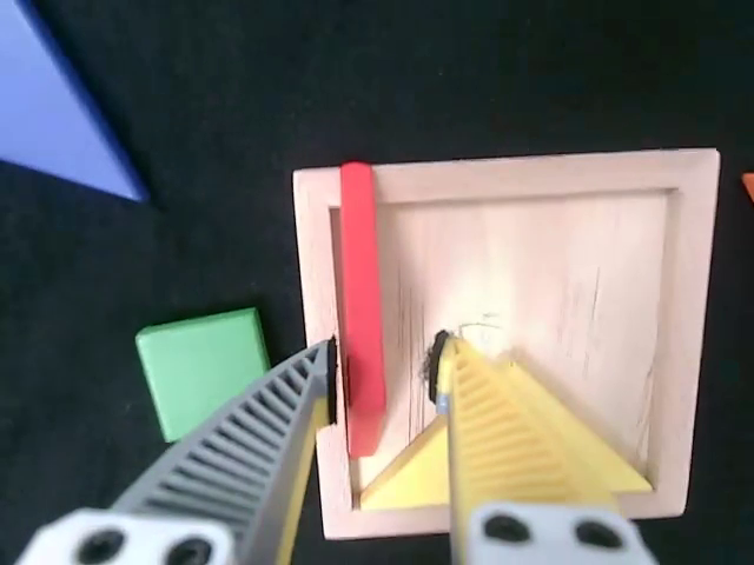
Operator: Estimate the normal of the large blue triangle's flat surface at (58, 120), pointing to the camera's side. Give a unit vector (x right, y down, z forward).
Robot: [0.04, 0.21, -0.98]
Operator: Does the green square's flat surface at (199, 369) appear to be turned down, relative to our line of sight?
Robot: Yes.
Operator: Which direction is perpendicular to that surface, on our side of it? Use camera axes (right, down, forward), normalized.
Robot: [0.05, 0.19, -0.98]
